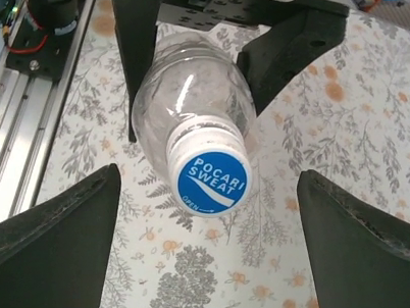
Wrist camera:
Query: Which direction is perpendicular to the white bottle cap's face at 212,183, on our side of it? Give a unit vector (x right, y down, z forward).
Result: [0.13, 0.40, -0.90]
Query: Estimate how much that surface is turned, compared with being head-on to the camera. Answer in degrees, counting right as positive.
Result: 10
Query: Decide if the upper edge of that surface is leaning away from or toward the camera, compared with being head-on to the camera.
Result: Toward the camera
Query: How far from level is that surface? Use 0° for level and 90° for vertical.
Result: 47°
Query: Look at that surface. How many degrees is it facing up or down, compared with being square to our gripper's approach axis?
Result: Up by 30°
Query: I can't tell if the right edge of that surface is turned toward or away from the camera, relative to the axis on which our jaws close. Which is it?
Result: Away from the camera
